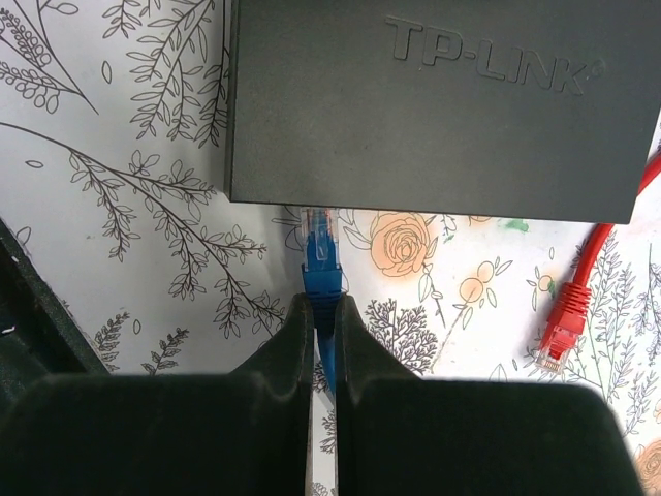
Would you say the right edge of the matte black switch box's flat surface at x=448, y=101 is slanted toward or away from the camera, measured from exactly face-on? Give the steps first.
Normal (right, down, forward): (0.30, 0.24, -0.92)
Result: away

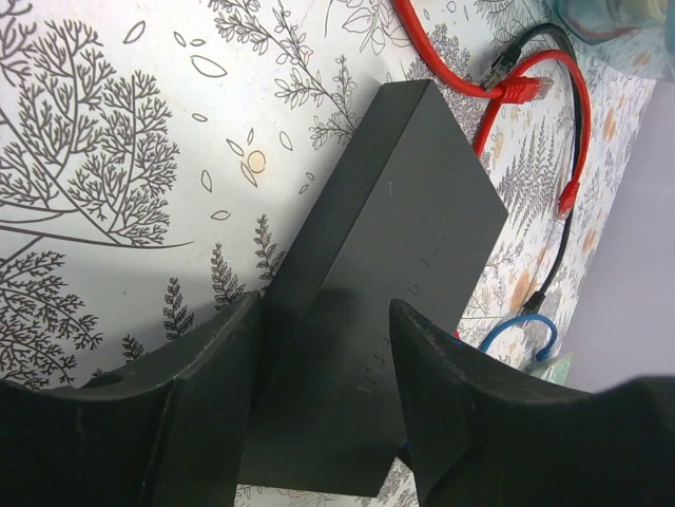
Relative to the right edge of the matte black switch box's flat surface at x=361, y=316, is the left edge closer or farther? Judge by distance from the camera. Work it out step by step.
Normal (right, down, forward): (0.66, 0.21, -0.72)
Result: closer

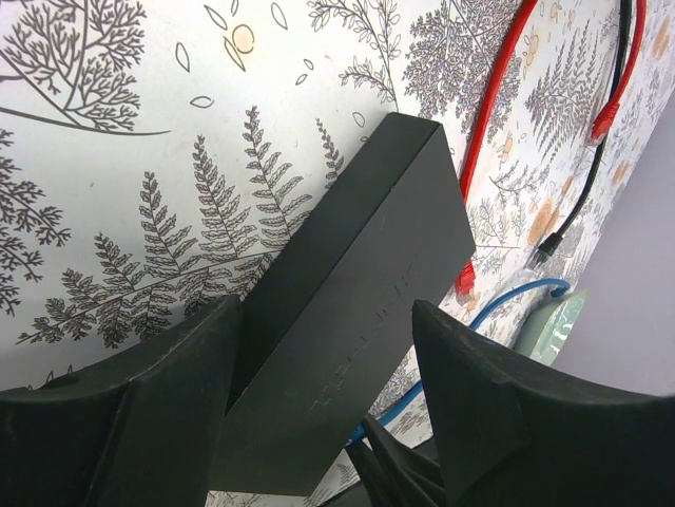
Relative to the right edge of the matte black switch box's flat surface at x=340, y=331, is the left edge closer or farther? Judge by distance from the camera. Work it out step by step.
Normal (right, down, forward): (0.69, 0.39, -0.61)
Result: closer

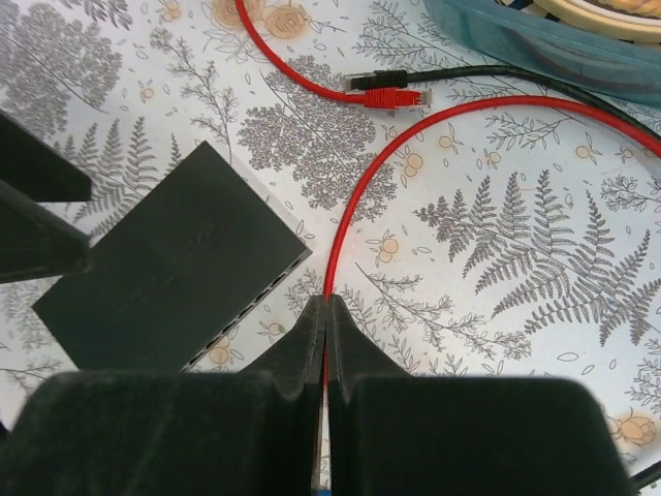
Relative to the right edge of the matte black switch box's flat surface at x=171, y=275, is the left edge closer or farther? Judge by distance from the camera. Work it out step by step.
Normal (right, down, forward): (-0.10, -0.13, -0.99)
Result: farther

